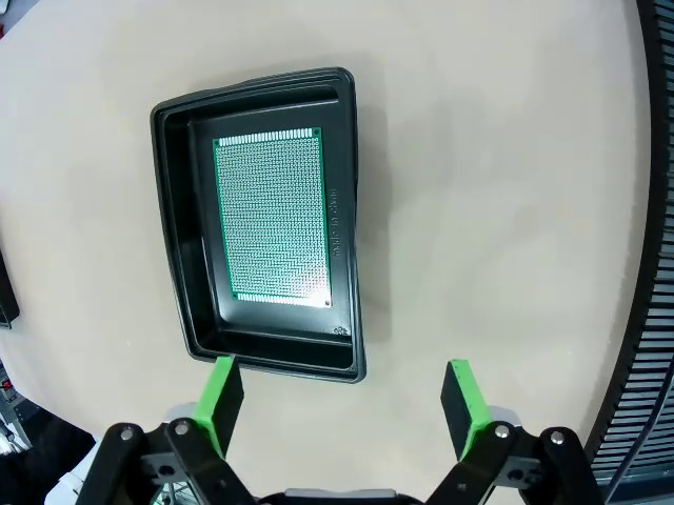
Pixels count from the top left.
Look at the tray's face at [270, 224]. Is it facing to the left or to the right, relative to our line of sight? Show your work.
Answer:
Normal (right, down, forward): [-0.27, 0.28, -0.92]
Result: left
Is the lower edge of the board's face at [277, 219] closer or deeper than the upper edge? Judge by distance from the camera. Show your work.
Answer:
Normal (right, down, forward): [-0.27, 0.28, -0.92]
Result: deeper
